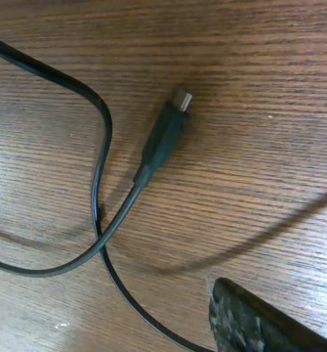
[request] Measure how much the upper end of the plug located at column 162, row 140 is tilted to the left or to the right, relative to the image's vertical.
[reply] 27 degrees to the right
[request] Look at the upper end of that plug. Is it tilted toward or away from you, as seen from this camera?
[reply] Toward me
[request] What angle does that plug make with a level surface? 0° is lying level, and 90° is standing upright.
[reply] 5 degrees
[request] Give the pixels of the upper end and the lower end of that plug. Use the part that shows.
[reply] column 187, row 91 and column 138, row 187
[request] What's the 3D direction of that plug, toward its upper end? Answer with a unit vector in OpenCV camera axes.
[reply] x=0.44, y=-0.83, z=-0.34
